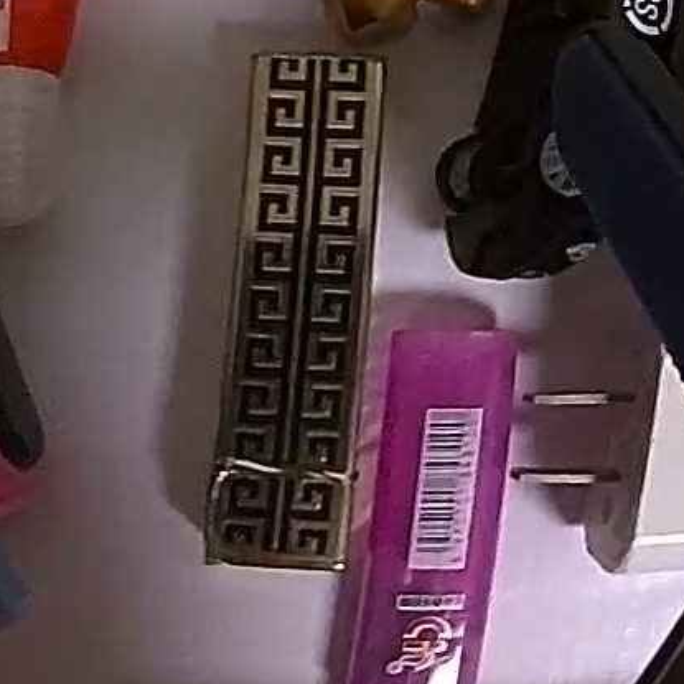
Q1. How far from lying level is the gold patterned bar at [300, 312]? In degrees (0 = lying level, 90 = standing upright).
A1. 1°.

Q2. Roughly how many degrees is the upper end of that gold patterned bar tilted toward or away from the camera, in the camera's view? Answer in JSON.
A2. {"direction": "none", "degrees": 0}

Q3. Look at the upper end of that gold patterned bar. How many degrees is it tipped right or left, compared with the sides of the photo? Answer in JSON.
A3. {"direction": "right", "degrees": 6}

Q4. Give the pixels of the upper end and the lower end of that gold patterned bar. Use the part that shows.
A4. [322, 52] and [269, 567]

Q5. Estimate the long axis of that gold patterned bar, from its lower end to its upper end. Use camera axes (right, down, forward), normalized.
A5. x=0.07, y=-1.00, z=-0.03

